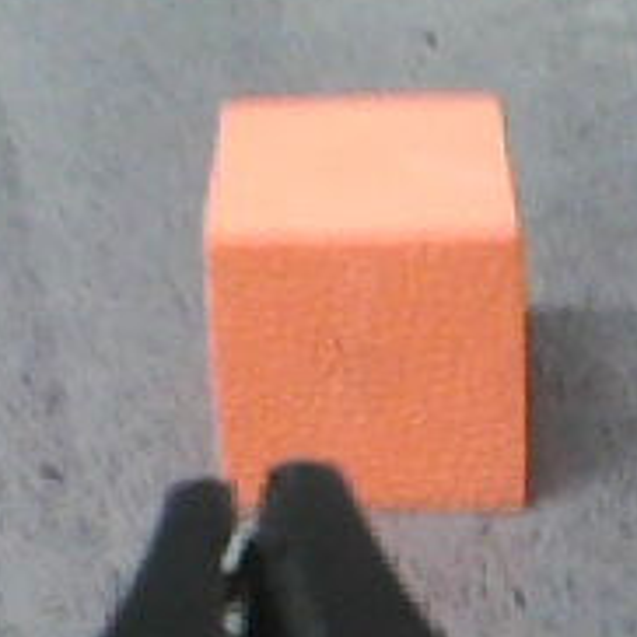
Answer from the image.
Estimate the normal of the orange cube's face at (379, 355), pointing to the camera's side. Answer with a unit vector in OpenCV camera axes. [-0.05, 0.51, -0.86]
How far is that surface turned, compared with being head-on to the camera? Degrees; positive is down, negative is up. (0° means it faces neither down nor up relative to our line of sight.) 32
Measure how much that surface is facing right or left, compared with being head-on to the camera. 1 degree left
